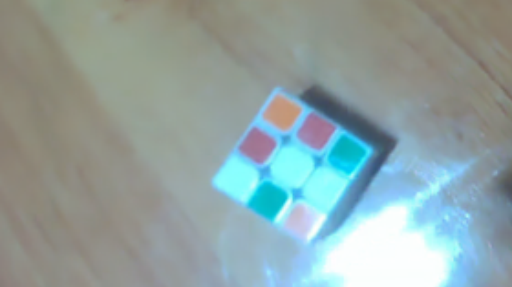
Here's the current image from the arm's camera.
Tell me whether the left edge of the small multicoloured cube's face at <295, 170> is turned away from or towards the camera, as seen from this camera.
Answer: Away from the camera
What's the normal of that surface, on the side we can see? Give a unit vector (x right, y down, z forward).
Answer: [-0.23, -0.03, -0.97]
